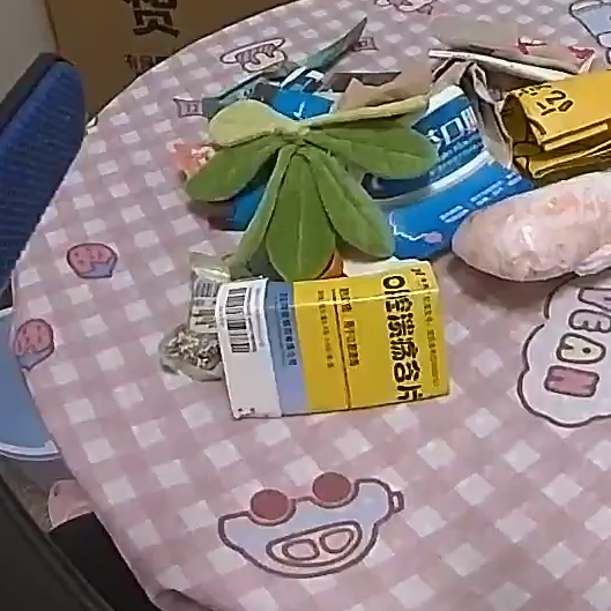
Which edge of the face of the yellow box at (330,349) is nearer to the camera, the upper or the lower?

the upper edge

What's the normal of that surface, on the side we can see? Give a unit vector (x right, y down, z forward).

(-0.01, 0.34, -0.94)

